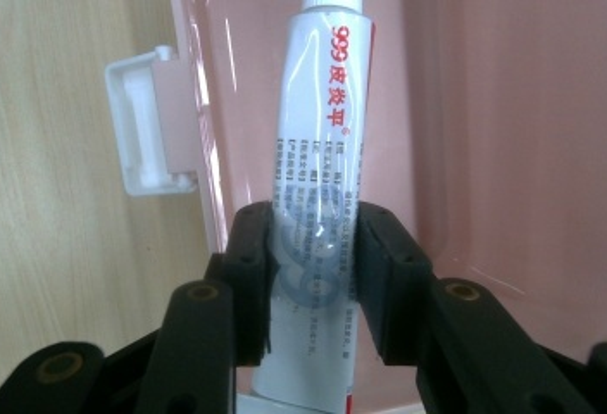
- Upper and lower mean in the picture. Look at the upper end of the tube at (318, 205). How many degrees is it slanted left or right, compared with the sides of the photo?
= 2° right
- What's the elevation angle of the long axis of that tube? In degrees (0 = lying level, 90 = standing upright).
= 1°
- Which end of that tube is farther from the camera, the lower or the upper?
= lower
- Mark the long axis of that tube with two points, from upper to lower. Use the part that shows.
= (324, 0) and (312, 409)
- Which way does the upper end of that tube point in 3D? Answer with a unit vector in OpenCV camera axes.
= [0.02, -0.99, -0.16]
